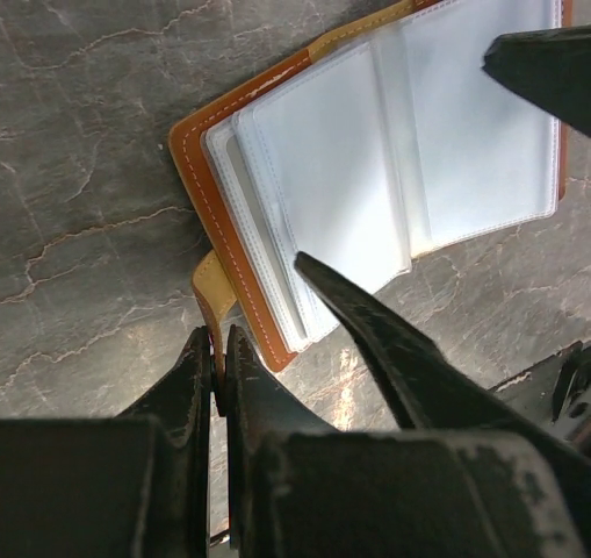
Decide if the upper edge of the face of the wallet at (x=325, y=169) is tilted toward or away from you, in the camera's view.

toward

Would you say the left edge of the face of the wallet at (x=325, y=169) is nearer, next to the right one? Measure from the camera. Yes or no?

yes

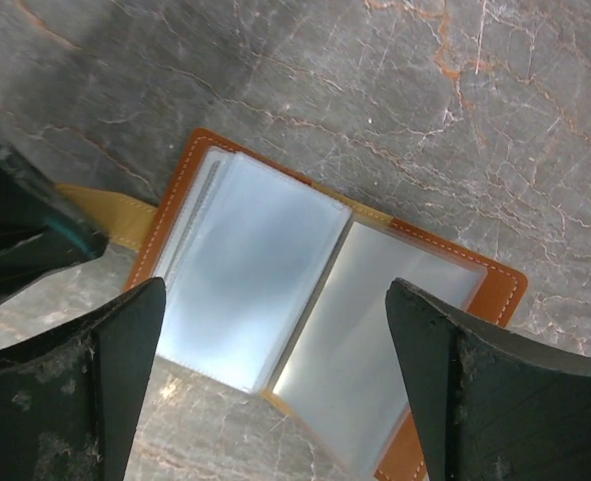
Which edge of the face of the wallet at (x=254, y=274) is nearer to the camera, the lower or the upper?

upper

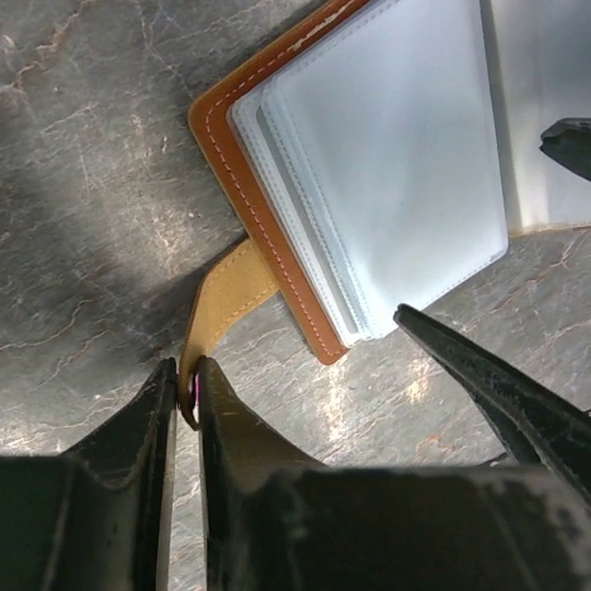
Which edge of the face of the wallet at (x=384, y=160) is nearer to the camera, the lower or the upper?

upper

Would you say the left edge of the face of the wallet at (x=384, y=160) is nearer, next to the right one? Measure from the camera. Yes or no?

yes

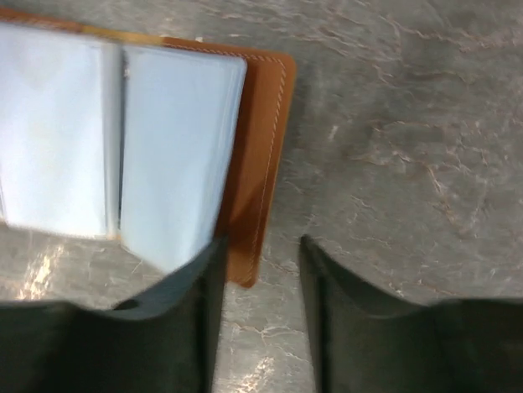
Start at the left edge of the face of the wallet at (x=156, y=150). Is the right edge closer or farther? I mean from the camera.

closer

